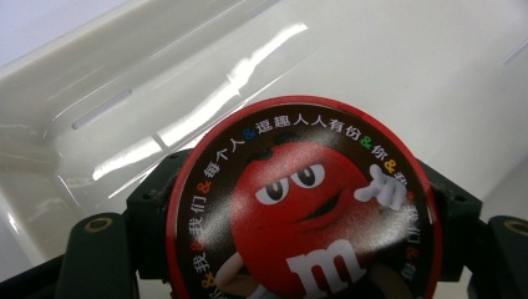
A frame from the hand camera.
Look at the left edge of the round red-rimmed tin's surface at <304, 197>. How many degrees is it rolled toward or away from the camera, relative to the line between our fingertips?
2 degrees toward.
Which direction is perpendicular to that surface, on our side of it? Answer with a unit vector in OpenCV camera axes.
[0.03, -0.16, -0.99]
